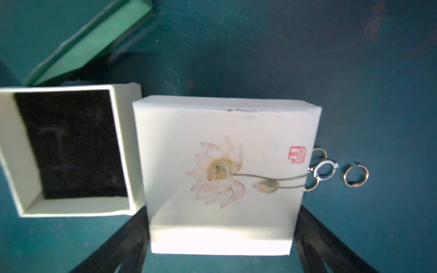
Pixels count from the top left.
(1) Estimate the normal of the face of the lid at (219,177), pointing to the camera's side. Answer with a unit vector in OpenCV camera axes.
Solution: [0.02, 0.29, -0.96]
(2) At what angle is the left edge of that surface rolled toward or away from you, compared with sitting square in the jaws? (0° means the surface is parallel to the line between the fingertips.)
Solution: 1° toward me
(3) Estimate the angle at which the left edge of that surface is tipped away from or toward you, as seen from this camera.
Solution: 2° toward me
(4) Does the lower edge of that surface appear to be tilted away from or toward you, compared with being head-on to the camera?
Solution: away from me
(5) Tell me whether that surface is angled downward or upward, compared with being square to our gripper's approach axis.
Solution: upward
